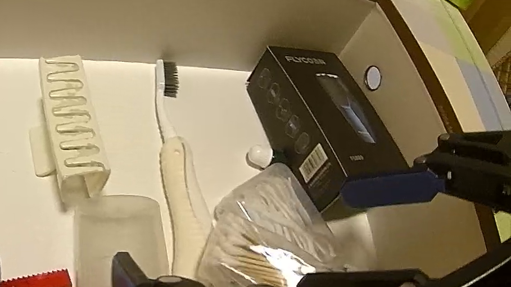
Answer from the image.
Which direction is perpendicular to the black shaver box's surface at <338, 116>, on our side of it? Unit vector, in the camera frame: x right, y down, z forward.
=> [0.41, -0.61, -0.67]
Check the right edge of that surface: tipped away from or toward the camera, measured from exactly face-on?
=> Away.
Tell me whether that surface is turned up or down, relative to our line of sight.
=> Up.
